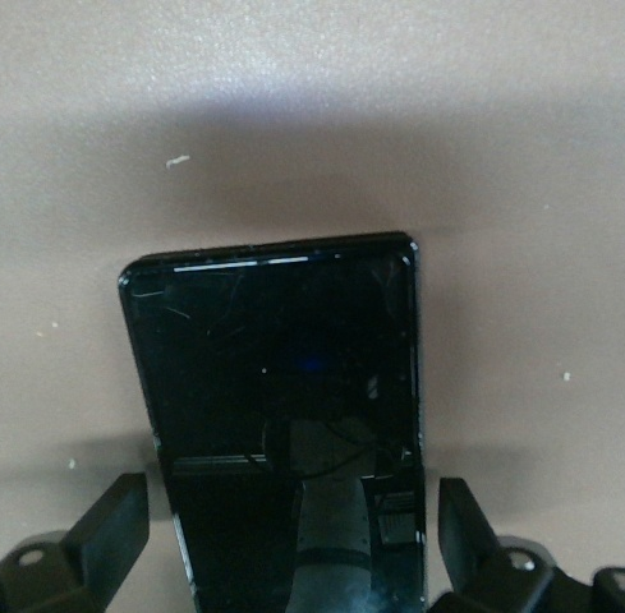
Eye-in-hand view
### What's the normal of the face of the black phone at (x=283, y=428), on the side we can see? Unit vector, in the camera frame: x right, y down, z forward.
[-0.02, 0.32, -0.95]

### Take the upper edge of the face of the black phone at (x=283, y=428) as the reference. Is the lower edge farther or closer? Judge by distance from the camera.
farther

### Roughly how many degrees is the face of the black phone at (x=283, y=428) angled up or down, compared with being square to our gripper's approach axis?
12 degrees down

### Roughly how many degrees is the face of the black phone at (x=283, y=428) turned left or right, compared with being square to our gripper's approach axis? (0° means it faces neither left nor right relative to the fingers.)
0 degrees

